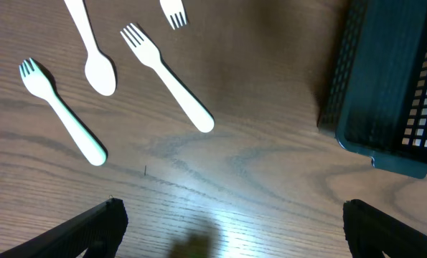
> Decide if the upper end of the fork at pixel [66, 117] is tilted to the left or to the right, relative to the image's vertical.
Left.
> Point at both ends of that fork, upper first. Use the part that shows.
[20, 62] and [103, 163]
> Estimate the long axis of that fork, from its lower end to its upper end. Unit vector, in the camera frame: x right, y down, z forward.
(-0.62, -0.79, -0.01)
